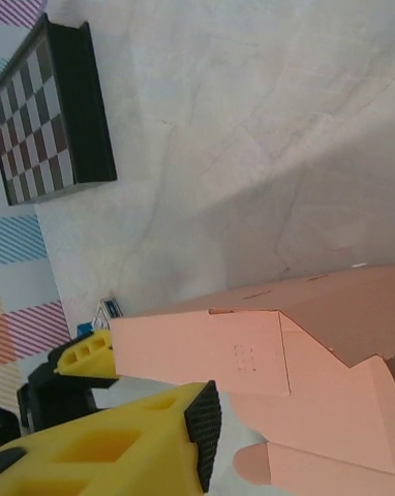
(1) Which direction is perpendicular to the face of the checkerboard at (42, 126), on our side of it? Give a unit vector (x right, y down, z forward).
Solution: [-0.85, 0.18, -0.50]
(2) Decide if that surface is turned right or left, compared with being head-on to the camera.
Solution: left
